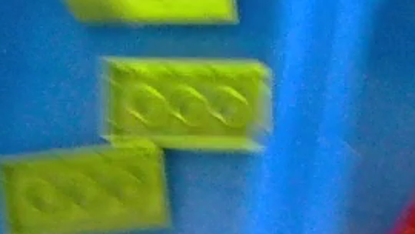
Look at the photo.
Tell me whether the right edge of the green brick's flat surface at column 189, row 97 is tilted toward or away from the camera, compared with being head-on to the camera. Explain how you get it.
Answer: Normal (right, down, forward): [-0.12, -0.38, -0.92]
Result: Toward.
